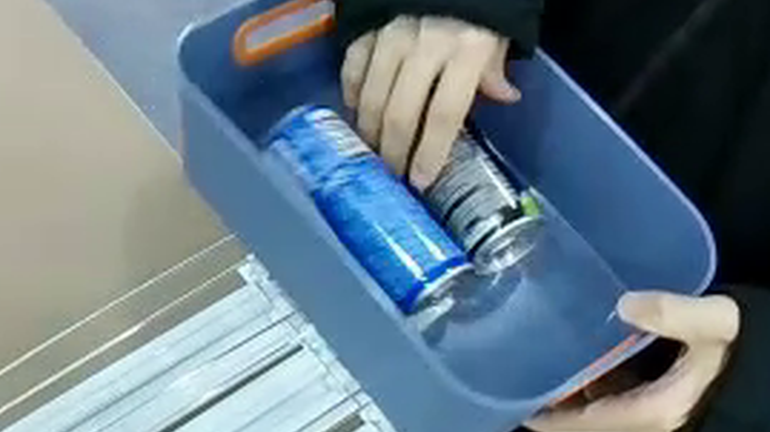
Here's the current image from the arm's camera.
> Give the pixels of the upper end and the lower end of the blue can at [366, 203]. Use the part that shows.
[289, 111] and [441, 297]
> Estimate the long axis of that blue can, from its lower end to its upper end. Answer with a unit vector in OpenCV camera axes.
(-0.58, -0.71, 0.40)
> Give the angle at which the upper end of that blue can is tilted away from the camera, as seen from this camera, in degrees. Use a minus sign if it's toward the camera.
25
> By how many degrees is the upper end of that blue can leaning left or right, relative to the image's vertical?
39° left
